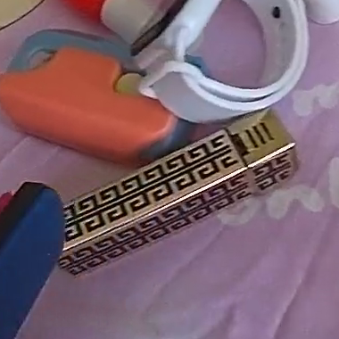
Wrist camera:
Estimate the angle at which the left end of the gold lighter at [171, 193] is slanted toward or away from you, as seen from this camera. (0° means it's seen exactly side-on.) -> away by 4°
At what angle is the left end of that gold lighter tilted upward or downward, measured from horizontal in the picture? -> down by 26°
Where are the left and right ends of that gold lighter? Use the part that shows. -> [52, 250] and [289, 133]
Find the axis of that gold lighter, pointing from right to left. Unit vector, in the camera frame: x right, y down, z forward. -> x=-0.89, y=0.45, z=0.06
